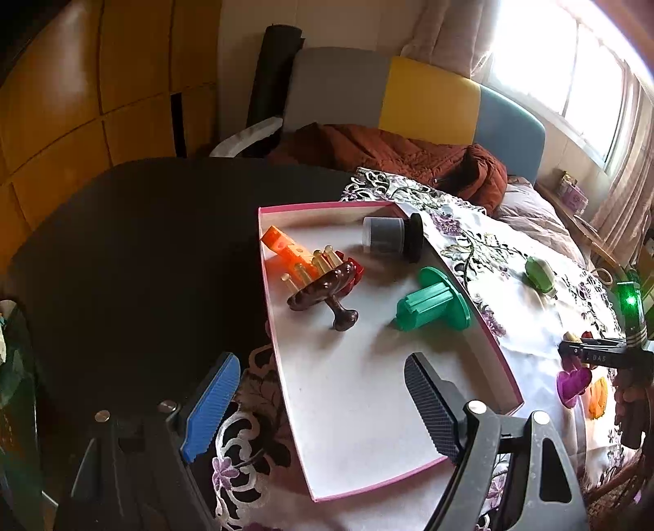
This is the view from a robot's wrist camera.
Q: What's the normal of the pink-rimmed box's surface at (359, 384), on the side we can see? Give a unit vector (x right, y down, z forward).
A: x=0.11, y=-0.71, z=-0.69
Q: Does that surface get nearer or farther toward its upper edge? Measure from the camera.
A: farther
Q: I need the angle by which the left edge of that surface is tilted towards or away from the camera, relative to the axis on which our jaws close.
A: 5 degrees towards the camera
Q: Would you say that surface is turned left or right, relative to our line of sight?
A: right
